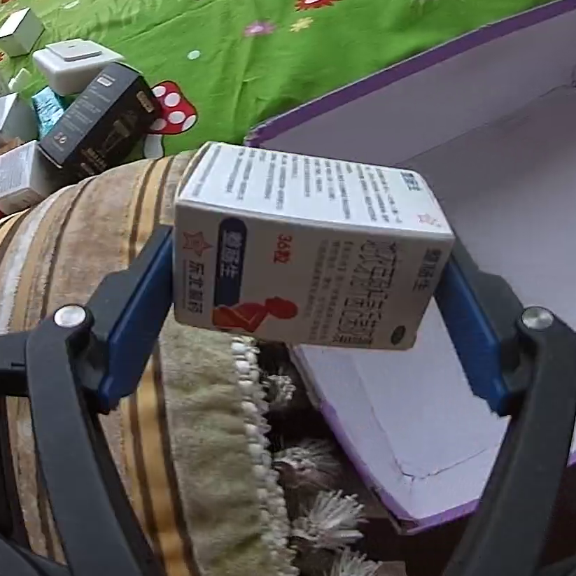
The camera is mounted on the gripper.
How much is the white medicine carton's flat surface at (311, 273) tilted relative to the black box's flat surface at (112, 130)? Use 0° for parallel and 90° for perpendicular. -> 54 deg
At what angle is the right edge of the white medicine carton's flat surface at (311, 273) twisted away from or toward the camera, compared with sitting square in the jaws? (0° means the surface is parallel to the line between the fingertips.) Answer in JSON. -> {"direction": "none", "degrees": 0}
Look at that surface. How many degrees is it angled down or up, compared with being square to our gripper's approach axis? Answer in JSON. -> {"direction": "none", "degrees": 0}
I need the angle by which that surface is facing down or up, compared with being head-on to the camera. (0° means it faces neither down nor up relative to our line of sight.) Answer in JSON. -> {"direction": "down", "degrees": 36}
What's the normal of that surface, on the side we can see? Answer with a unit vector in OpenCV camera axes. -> (-0.03, 0.61, -0.79)
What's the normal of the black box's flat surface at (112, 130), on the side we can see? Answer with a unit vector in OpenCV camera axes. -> (0.78, 0.46, -0.42)
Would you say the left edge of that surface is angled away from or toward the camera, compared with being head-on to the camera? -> Toward
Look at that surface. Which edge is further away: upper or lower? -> Lower
